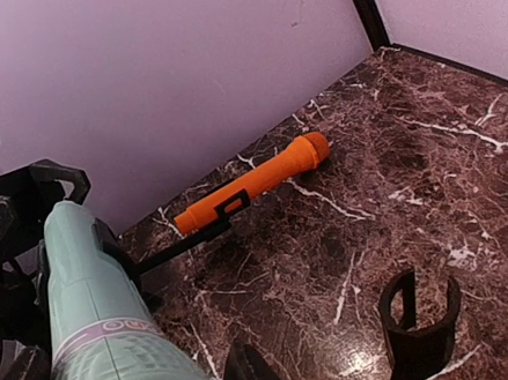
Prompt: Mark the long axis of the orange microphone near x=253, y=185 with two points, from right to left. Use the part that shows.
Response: x=326, y=140 and x=178, y=228

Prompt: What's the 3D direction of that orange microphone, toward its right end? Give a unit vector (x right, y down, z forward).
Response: (0.83, -0.49, 0.28)

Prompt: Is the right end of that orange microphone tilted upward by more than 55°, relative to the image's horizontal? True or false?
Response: False

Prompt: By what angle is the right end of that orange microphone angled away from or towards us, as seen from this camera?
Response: Away from us by 17°

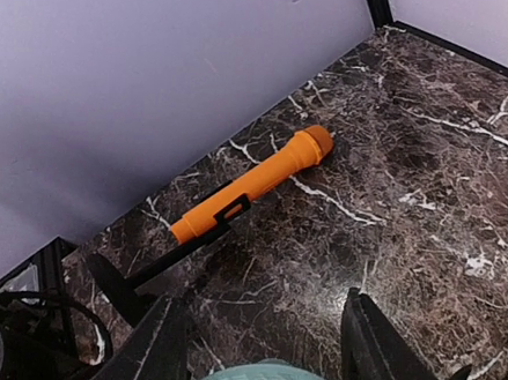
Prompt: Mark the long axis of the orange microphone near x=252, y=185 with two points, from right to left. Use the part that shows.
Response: x=328, y=133 and x=174, y=235

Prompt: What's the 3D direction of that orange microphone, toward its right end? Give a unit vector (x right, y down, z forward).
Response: (0.80, -0.53, 0.27)

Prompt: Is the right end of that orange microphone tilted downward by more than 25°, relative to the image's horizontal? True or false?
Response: False

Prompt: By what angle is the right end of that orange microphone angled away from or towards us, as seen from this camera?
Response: Away from us by 17°

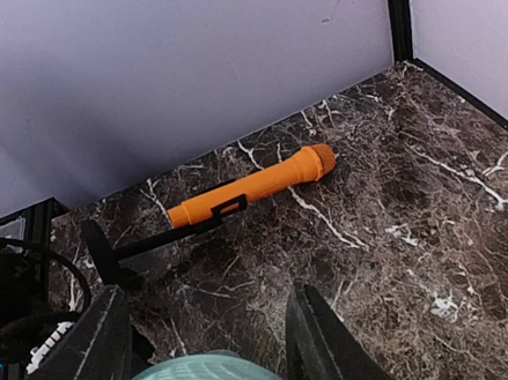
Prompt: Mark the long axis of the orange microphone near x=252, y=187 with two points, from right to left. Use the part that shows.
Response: x=333, y=154 and x=170, y=218

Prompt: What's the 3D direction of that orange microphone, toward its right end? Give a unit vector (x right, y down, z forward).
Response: (0.89, -0.35, 0.29)

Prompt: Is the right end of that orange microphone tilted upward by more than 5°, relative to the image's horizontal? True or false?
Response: True

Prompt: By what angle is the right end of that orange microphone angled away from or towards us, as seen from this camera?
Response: Away from us by 18°

